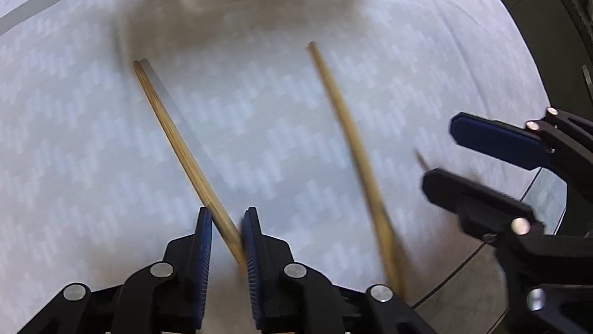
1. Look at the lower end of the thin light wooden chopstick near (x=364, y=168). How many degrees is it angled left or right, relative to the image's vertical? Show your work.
Ends: lower (x=400, y=300); upper (x=309, y=43)
Result: Right by 19°
